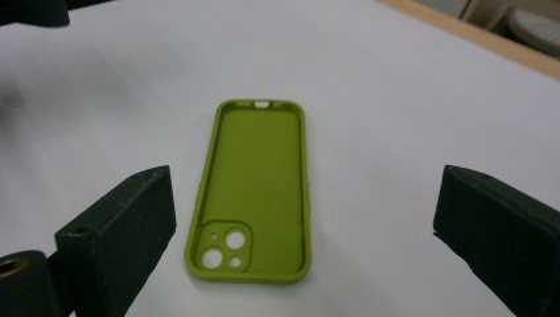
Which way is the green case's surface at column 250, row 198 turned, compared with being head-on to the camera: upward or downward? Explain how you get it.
Normal (right, down, forward): [0.04, -0.62, -0.79]
Result: up
